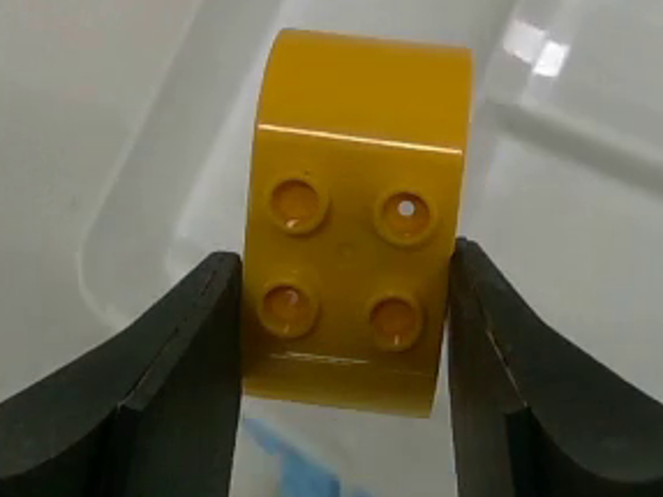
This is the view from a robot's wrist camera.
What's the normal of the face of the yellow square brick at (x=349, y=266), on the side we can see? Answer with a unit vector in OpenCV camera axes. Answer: [-0.06, 0.34, -0.94]
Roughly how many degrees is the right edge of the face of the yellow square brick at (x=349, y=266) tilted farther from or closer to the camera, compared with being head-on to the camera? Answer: 2 degrees closer
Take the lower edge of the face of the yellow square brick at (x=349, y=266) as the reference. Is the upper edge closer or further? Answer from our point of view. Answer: closer
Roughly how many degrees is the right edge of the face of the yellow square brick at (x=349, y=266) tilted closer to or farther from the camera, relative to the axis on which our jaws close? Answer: 0 degrees
